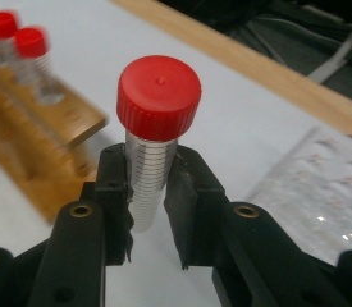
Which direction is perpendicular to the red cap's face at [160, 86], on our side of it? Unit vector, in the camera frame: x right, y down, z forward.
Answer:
(0.20, -0.48, -0.85)
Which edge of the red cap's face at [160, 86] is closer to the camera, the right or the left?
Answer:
left
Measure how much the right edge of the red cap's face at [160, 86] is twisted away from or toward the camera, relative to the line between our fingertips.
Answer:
1 deg away
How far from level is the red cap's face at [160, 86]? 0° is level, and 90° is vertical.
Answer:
7 deg
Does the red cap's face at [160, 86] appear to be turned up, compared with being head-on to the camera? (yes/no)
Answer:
yes
